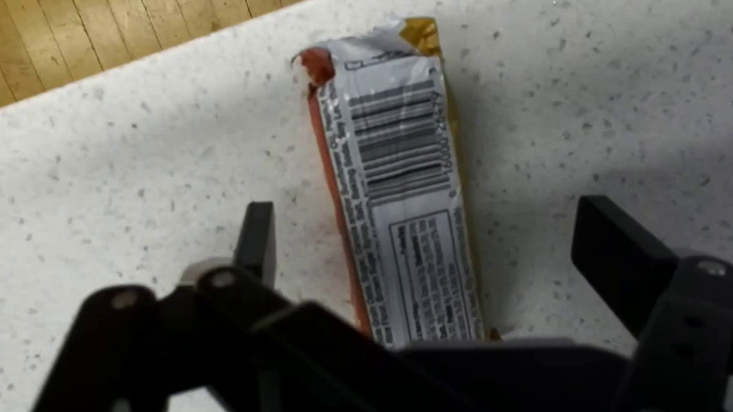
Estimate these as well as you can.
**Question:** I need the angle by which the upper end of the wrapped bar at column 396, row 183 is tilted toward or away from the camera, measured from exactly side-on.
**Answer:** Toward by 18 degrees

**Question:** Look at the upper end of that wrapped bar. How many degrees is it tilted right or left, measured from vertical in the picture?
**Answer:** Left by 7 degrees

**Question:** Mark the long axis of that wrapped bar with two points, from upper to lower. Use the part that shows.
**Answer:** column 375, row 24 and column 417, row 347

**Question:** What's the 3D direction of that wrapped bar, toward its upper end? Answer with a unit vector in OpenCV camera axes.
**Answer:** (-0.13, -0.94, -0.32)

